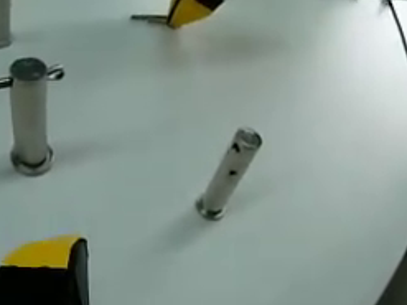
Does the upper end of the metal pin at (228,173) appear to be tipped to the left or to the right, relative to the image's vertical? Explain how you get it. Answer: Ends: upper (253,130); lower (204,216)
Result: to the right
